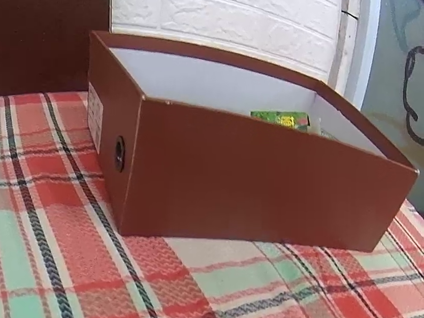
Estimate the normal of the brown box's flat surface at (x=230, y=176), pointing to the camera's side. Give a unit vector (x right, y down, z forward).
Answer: [0.34, 0.56, -0.76]
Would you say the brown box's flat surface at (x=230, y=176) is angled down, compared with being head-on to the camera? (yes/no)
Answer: yes
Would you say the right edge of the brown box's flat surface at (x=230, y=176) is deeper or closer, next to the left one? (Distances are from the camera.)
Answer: deeper
